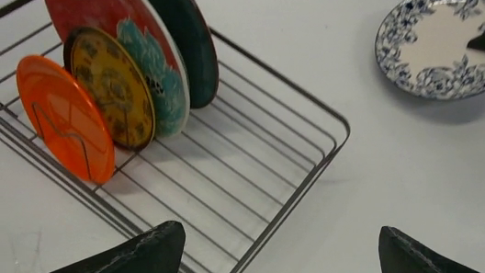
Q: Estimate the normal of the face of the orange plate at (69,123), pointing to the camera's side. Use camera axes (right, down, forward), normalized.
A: (-0.55, 0.38, -0.74)
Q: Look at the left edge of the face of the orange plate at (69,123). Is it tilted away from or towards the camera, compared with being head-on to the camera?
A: Away.
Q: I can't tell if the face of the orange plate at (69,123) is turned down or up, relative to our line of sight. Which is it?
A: Down.
